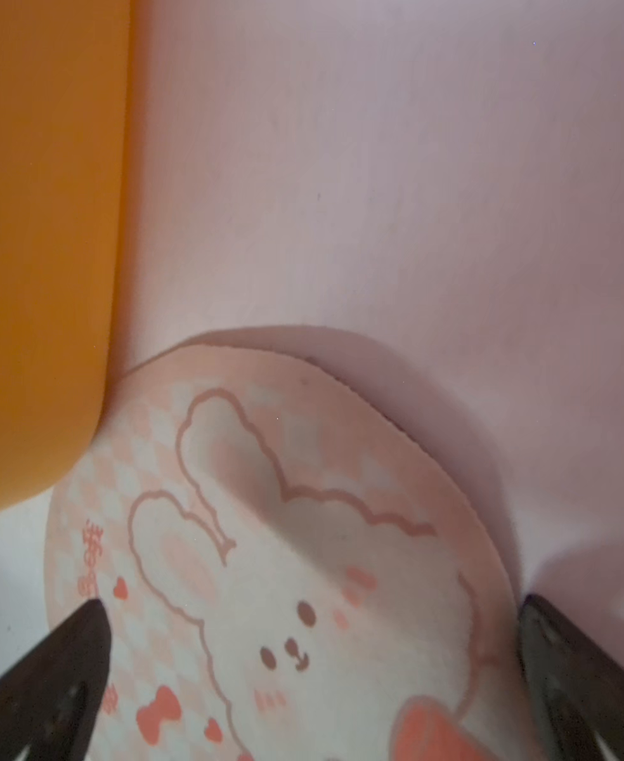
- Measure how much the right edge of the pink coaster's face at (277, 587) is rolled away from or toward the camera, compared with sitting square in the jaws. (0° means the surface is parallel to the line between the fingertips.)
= toward by 25°
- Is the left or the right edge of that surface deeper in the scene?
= left
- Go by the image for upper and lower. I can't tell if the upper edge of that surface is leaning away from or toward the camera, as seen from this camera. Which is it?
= toward
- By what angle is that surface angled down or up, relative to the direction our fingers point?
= up by 19°
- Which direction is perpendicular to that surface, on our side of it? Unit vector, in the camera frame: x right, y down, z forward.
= (-0.44, 0.12, -0.89)
